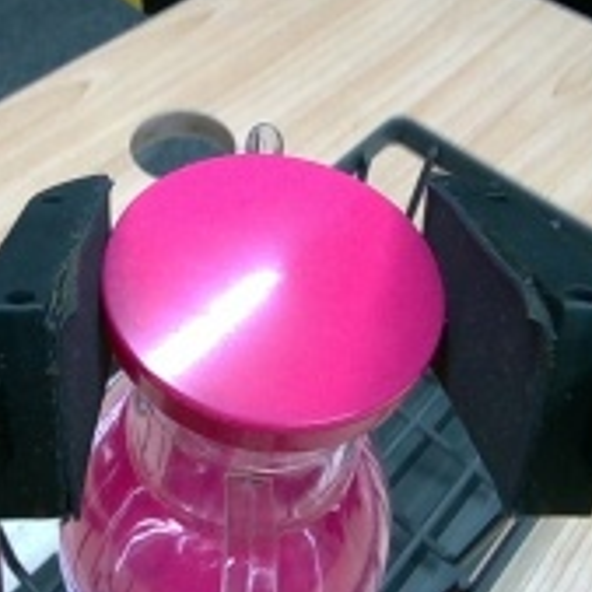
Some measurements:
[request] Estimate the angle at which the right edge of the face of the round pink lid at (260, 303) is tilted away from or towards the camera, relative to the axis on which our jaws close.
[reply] 3 degrees away.
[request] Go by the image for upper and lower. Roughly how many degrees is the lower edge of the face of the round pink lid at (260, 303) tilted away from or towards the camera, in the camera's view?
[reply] 36 degrees towards.
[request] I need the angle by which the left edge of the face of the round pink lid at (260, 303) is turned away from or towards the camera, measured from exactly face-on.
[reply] 8 degrees towards.
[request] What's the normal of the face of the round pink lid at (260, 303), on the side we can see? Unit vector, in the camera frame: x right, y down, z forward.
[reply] [0.15, -0.59, -0.80]
